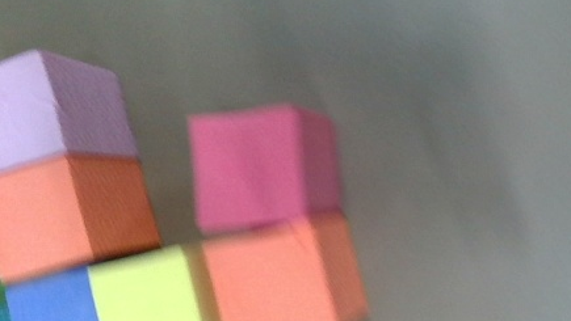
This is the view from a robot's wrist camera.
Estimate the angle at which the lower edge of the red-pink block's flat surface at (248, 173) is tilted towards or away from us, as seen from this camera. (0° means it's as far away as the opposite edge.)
Towards us by 4°.
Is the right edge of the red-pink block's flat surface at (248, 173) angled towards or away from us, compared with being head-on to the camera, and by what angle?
Towards us by 28°.
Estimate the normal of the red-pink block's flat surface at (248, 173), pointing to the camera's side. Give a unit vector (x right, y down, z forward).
(-0.41, -0.09, -0.91)
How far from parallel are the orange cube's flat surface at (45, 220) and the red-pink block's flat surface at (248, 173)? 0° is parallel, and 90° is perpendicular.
3°.
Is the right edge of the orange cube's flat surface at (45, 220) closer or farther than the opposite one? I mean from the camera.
Closer.
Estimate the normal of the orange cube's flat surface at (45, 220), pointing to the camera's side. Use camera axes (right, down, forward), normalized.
(-0.38, -0.05, -0.93)
